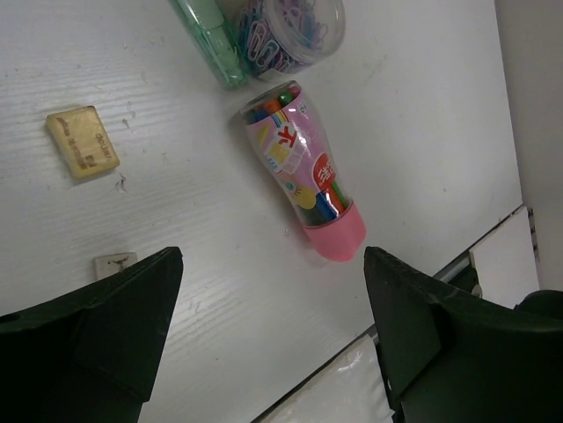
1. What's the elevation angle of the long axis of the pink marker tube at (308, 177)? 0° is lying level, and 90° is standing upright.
3 degrees.
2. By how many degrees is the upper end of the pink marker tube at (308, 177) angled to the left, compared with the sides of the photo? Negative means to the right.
27
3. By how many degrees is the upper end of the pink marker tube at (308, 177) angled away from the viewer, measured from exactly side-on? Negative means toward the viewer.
-20
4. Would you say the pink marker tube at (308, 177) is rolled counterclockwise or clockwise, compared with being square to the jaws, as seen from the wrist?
Counterclockwise.
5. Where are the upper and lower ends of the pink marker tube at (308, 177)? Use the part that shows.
(265, 93) and (350, 259)
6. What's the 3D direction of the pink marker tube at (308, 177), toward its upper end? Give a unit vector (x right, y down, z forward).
[-0.46, -0.81, -0.37]
